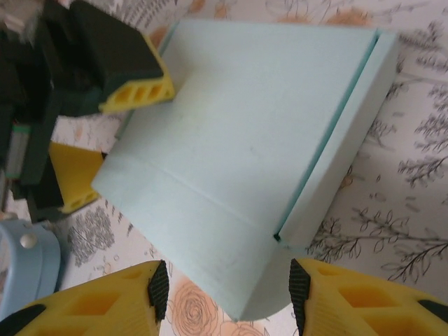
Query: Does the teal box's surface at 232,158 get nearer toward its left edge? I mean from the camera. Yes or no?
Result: No
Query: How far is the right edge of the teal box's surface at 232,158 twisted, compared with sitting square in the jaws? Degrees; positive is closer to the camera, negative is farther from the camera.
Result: 31
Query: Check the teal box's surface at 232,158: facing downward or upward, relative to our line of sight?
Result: Up
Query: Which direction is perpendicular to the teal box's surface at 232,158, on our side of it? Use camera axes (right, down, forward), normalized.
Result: (-0.53, -0.27, -0.80)
